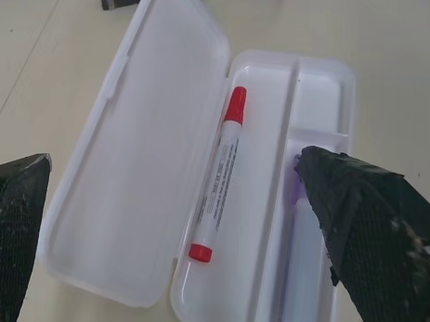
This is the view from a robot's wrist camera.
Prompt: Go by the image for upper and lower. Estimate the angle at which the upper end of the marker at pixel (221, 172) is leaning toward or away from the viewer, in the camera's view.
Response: away by 21°

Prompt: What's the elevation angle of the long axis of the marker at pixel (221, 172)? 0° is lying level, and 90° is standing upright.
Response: 2°

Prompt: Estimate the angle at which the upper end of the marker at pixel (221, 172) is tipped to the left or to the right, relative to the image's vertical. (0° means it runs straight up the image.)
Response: right by 14°

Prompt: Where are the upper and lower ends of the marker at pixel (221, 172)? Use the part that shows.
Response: (242, 87) and (198, 260)

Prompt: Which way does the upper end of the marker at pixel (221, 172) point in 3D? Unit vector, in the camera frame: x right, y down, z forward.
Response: (0.24, -0.90, 0.36)

